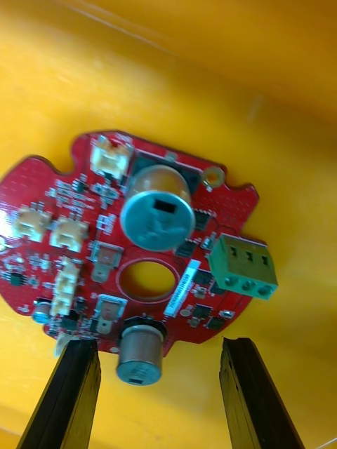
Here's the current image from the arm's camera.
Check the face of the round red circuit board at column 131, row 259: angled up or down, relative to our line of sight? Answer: down
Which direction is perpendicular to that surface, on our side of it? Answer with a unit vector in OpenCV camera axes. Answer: x=0.01, y=0.54, z=-0.84
